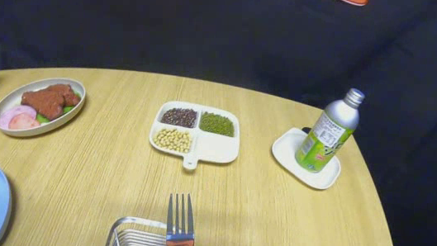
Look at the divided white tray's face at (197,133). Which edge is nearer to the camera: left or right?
Left
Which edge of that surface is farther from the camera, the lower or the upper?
Upper
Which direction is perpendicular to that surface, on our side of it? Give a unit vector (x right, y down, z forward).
(0.23, -0.76, -0.61)
